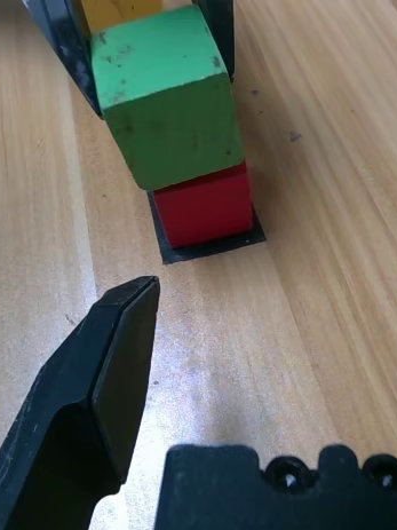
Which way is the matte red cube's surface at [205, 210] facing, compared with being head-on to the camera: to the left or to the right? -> to the right
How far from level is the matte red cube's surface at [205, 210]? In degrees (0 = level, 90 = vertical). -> 89 deg
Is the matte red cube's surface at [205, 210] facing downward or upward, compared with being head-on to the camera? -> downward
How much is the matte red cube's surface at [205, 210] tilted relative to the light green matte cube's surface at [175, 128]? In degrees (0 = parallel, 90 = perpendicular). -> 2 deg
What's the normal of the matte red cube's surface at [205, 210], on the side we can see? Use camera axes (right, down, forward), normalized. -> [0.20, 0.83, -0.53]
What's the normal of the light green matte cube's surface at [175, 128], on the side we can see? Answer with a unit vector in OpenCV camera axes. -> [0.19, 0.81, -0.56]
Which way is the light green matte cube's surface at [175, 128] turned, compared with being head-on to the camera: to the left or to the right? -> to the right
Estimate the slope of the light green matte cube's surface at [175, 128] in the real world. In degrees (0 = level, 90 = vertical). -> 87 deg
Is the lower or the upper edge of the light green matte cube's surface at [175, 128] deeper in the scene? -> the lower edge
